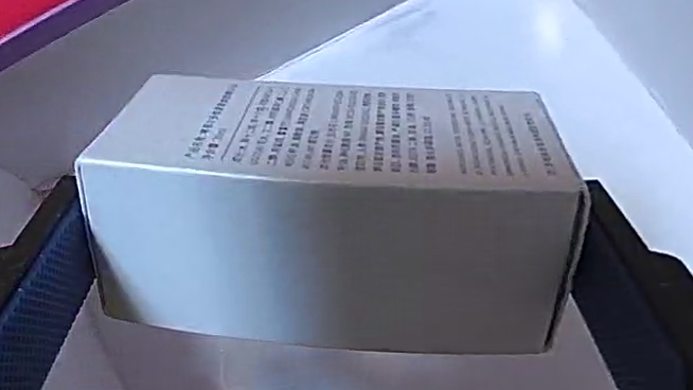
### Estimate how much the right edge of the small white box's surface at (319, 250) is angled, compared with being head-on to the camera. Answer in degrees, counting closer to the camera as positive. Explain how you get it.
Normal (right, down, forward): (-0.06, 0.46, -0.89)
Result: 7

